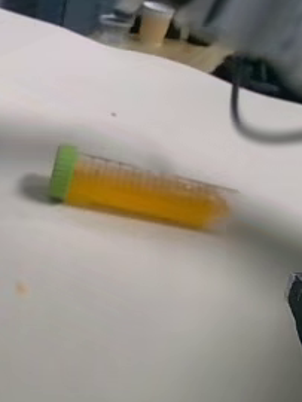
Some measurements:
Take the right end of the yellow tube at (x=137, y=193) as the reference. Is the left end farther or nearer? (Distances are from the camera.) nearer
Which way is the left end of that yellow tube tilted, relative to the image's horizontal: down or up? up
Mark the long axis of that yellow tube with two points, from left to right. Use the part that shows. (x=50, y=173) and (x=227, y=215)
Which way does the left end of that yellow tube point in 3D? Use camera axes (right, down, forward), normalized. [-0.95, -0.23, -0.19]
